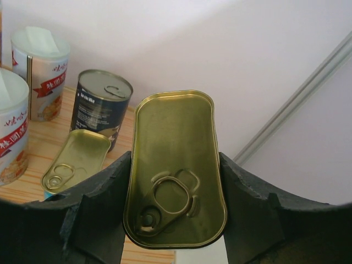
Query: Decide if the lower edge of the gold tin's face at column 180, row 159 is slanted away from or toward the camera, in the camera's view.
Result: toward
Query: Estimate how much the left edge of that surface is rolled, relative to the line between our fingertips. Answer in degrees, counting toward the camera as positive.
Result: -7
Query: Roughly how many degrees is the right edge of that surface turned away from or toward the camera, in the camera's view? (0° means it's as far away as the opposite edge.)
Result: 6° toward
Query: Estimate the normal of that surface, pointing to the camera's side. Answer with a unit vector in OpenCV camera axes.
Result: [-0.11, -0.53, -0.84]
